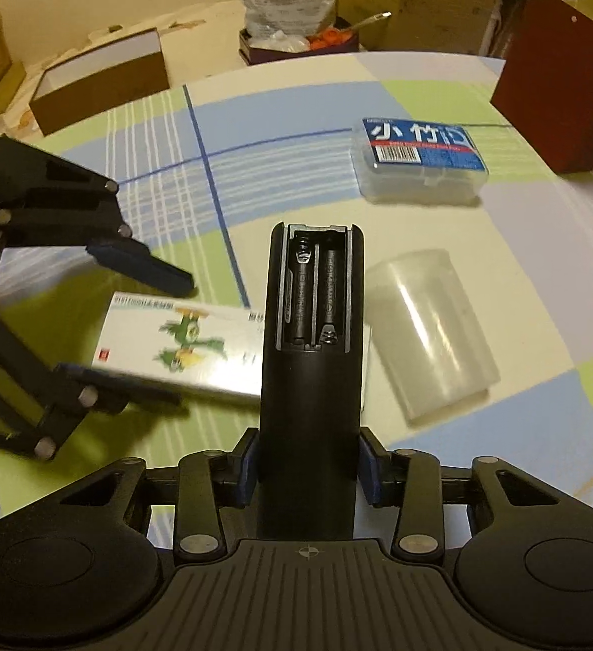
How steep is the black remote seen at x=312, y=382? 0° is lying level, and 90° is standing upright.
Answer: 16 degrees
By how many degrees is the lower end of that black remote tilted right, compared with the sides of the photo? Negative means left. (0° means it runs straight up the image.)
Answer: -4
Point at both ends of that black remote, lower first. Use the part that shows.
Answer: x=300, y=541 and x=323, y=223
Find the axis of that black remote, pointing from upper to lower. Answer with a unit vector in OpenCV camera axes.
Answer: (-0.08, 0.98, -0.16)
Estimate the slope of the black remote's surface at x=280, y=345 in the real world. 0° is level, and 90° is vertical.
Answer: 15 degrees
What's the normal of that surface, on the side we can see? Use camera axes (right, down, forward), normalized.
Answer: (-0.07, -0.18, -0.98)
